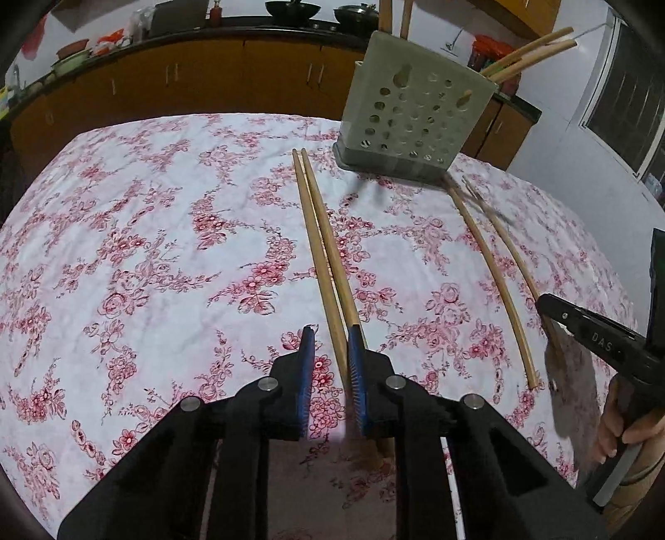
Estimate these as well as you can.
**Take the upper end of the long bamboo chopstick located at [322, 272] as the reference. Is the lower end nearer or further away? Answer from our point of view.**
nearer

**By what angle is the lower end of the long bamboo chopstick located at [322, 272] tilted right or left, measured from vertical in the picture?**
13 deg right

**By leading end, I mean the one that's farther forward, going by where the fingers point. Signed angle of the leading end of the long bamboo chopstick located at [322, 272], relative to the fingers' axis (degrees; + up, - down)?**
40

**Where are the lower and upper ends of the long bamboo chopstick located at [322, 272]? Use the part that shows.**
[351, 395] and [294, 149]

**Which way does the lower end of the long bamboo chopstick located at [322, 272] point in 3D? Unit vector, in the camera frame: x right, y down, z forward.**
(0.21, 0.80, -0.56)

